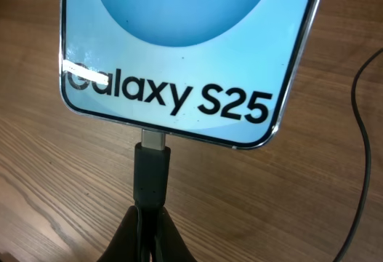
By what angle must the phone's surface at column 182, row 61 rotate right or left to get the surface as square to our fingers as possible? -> turn it 16 degrees right
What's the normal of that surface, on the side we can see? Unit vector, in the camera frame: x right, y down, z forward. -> x=-0.10, y=0.18, z=-0.98
